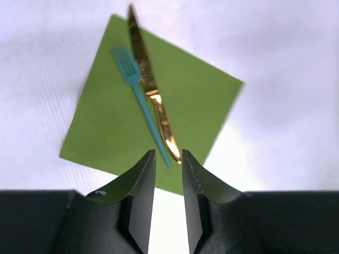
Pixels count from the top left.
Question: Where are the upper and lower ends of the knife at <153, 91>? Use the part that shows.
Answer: <125, 6> and <177, 164>

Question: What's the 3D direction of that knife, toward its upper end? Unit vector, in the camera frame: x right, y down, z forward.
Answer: [-0.29, -0.91, -0.29]

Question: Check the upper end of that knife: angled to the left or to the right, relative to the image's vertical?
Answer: left

